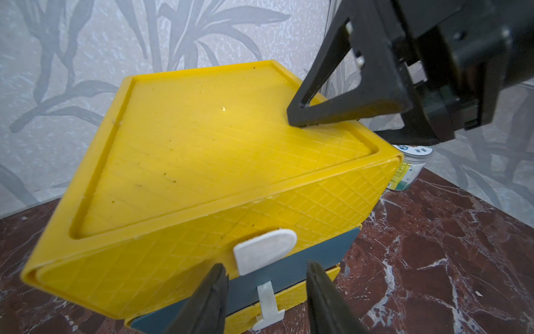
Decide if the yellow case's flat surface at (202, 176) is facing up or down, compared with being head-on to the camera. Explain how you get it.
Normal (right, down, forward): [0.02, -0.74, -0.68]
Result: up

